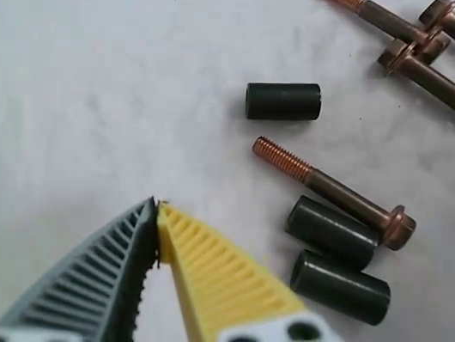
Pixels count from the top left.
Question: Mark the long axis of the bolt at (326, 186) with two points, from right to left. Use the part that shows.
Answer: (409, 237) and (254, 142)

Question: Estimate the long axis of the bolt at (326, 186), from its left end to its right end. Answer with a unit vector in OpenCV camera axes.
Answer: (0.80, 0.54, -0.28)

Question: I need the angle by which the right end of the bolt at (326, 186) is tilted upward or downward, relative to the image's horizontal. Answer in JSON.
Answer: {"direction": "down", "degrees": 32}

